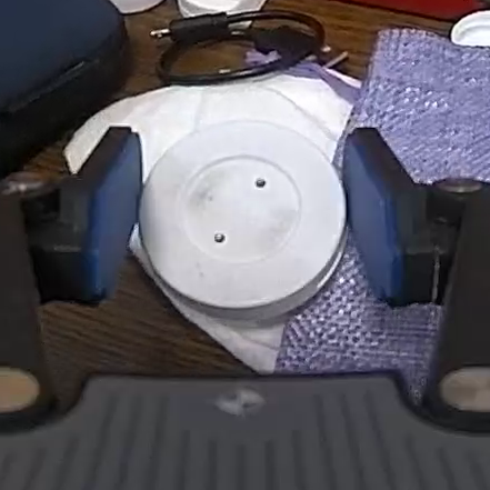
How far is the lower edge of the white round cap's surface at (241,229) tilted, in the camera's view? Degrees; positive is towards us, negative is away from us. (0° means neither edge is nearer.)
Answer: 20
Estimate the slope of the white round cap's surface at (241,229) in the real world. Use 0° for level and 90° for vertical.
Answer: 19°.
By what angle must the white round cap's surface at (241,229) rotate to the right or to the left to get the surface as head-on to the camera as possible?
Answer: Turn it 5° right.
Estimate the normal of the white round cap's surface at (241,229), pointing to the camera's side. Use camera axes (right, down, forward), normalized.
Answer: x=-0.08, y=-0.32, z=-0.95
